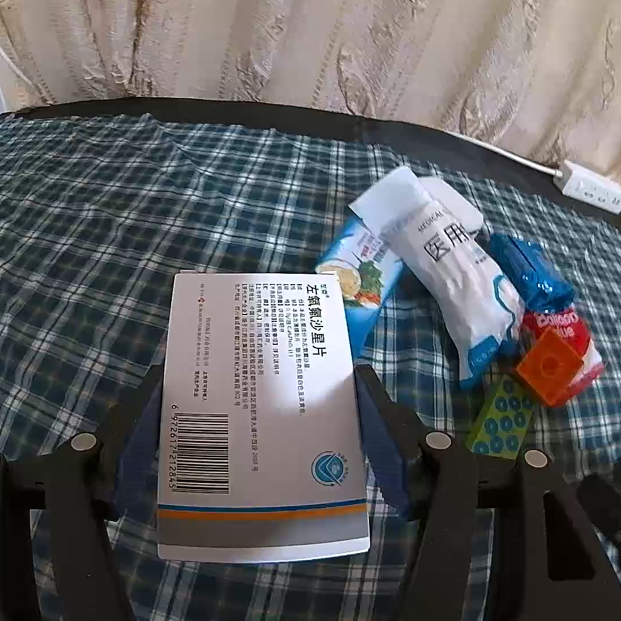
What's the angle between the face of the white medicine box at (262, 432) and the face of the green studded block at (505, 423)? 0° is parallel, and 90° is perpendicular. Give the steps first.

Normal (right, down, forward): x=0.18, y=-0.48, z=-0.86
Other normal: x=0.16, y=-0.57, z=-0.80
Result: 6°.

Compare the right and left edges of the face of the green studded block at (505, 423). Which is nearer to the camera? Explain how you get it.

Normal (right, down, forward): x=0.16, y=-0.57, z=-0.80
Result: Left.

